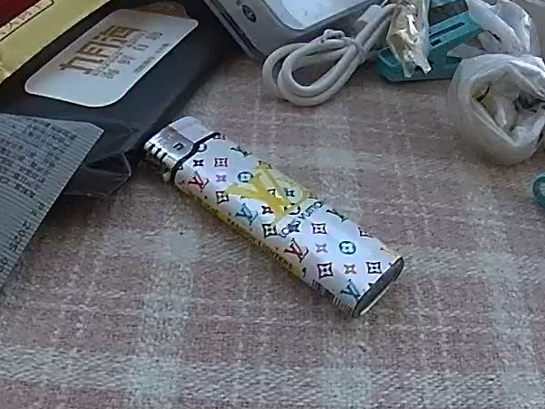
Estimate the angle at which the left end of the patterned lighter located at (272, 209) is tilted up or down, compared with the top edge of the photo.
36° up
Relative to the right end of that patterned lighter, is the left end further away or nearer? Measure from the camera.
Further away
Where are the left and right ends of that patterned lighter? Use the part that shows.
(155, 129) and (385, 294)
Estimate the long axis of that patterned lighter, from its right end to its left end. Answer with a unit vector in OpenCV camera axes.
[-0.74, -0.52, 0.43]
